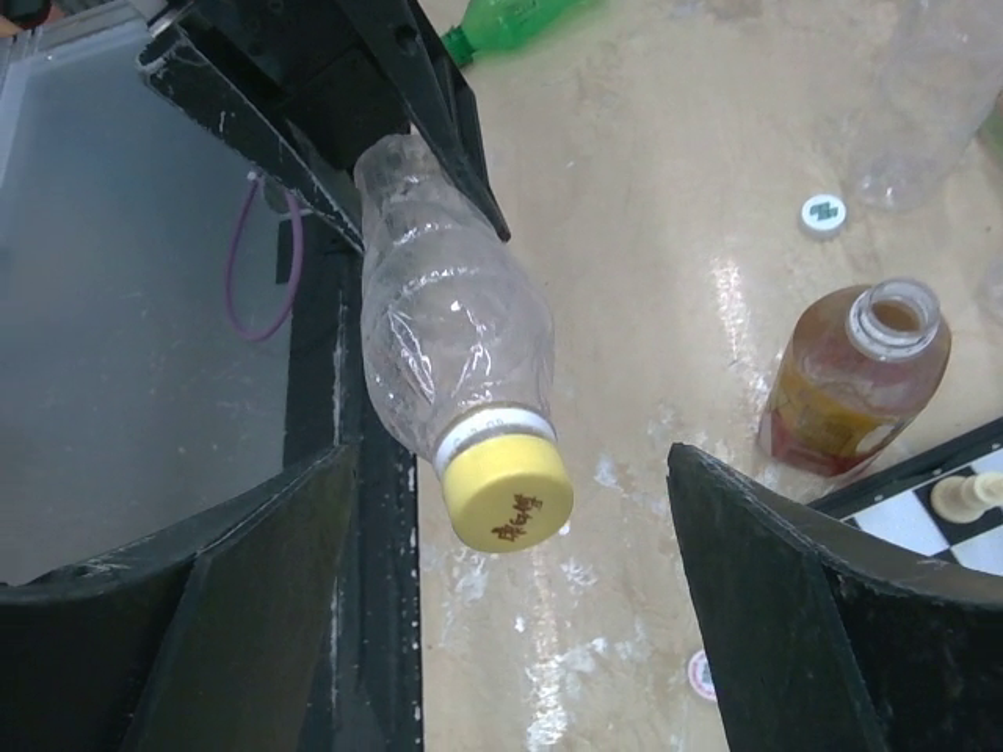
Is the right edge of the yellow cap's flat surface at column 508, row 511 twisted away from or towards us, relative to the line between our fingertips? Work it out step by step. Normal (right, down, forward): x=0.21, y=0.56, z=-0.80
Line between the fingertips: x=1.00, y=0.00, z=-0.02
Result: Away from us
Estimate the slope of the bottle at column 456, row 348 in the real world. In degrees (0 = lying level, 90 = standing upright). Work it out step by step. Ends: lower column 522, row 548; upper column 386, row 137
Axis, upper to lower (right, down, forward): x=0.28, y=0.72, z=-0.64
Up: x=-0.27, y=-0.31, z=-0.91
Result: 16 deg
